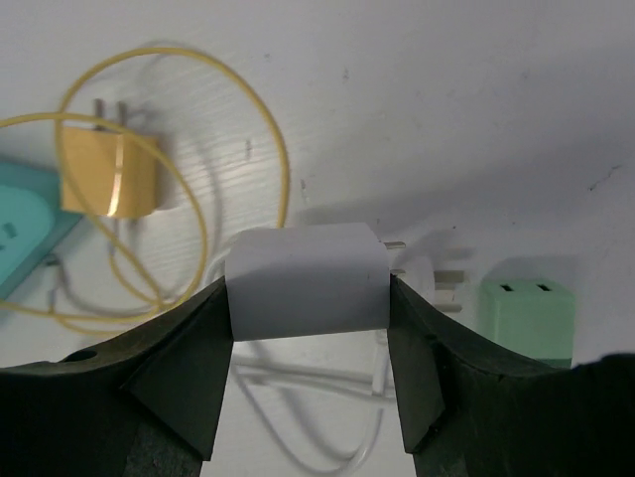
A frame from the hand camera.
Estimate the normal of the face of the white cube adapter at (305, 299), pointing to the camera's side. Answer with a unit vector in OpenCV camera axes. [0.05, 0.17, -0.98]
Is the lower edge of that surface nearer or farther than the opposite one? farther
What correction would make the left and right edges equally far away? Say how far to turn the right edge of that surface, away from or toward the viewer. turn it toward the viewer by 1 degree
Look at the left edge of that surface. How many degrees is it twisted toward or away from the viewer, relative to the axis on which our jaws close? toward the viewer by 5 degrees
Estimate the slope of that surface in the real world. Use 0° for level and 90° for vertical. 11 degrees
